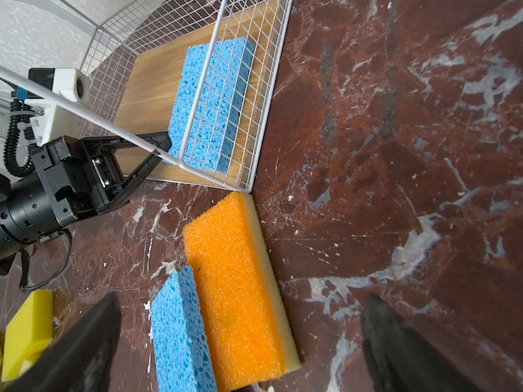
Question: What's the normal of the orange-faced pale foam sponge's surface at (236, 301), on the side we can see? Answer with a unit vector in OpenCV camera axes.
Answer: (-0.59, -0.20, -0.78)

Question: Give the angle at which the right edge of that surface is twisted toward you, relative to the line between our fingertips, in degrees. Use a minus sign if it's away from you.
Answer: 41

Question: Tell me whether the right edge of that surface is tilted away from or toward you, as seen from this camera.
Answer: Toward me

